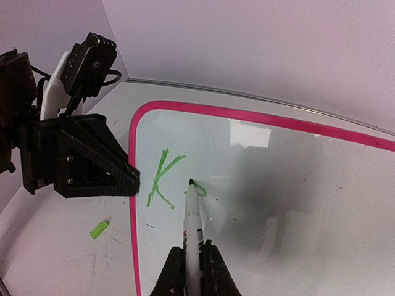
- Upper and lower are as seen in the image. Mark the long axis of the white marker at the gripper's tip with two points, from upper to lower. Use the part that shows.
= (x=192, y=179) and (x=195, y=295)
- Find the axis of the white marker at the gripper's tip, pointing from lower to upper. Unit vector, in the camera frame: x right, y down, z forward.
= x=-0.03, y=-0.33, z=0.94
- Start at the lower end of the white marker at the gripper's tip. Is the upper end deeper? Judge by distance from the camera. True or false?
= True
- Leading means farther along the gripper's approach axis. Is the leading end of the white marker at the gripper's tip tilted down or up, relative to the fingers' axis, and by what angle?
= Down by 7°
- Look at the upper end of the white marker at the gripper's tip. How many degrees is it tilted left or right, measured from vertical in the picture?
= Left by 1°
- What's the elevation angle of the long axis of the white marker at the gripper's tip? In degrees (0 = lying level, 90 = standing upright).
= 28°
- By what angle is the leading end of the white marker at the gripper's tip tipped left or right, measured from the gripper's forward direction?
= Left by 1°
